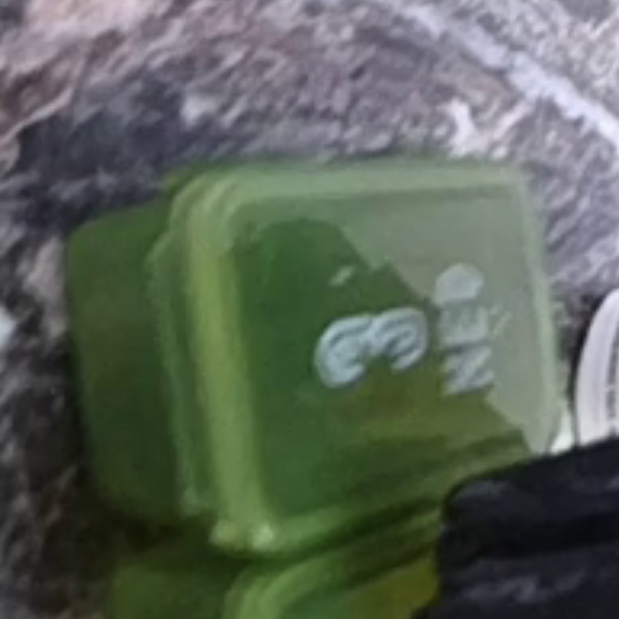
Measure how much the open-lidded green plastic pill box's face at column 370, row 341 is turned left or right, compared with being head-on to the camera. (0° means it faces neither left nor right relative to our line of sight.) right by 43°
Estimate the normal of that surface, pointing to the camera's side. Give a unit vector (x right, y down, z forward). (0.64, -0.08, -0.76)
